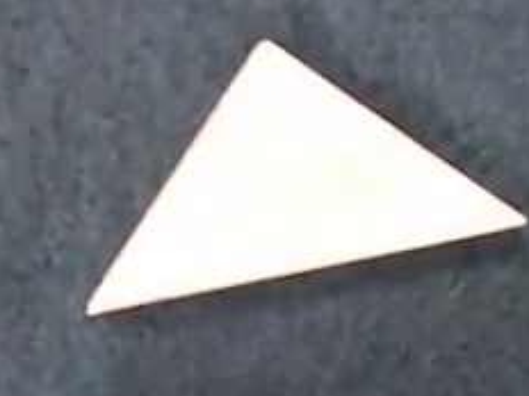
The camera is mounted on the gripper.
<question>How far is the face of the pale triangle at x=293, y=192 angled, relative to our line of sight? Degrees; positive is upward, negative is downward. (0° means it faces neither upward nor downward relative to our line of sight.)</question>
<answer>-2</answer>
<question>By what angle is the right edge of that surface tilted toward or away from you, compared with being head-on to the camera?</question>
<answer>Away by 8°</answer>
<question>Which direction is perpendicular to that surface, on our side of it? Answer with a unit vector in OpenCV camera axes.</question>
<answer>x=0.11, y=0.04, z=-0.99</answer>
